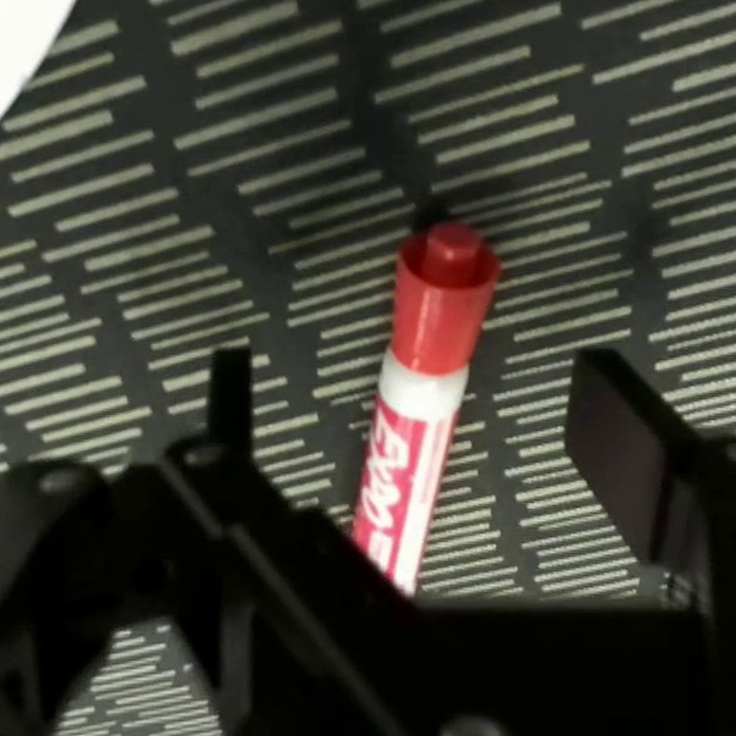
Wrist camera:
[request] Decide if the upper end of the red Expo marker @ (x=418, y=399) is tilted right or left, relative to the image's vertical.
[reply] right
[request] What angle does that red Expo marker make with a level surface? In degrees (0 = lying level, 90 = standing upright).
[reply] 2°
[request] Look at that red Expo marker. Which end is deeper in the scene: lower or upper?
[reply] the lower end
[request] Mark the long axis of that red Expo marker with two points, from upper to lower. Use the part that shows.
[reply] (x=455, y=217) and (x=379, y=585)
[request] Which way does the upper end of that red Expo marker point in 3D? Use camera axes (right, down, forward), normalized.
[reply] (0.11, -0.72, -0.68)
